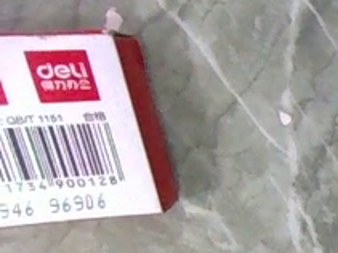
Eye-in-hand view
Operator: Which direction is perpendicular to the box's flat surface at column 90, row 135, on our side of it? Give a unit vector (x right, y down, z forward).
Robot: x=-0.25, y=0.14, z=-0.96
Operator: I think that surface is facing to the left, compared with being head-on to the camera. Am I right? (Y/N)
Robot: Y
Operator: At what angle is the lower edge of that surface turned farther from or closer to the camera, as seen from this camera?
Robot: 9 degrees farther.
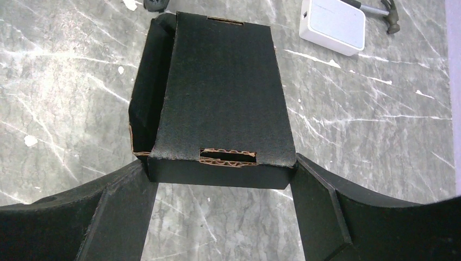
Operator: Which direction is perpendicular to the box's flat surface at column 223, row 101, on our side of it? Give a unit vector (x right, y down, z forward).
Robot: x=0.17, y=-0.56, z=-0.81
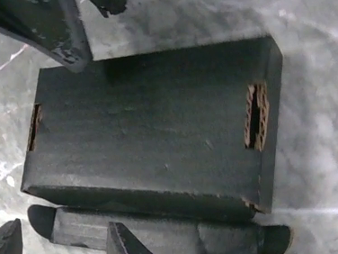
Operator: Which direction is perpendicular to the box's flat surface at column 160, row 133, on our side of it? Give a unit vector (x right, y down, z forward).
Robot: x=-0.33, y=-0.27, z=-0.90
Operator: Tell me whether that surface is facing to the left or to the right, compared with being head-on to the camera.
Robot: Left.
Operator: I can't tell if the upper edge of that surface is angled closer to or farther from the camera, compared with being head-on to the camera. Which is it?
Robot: Farther.
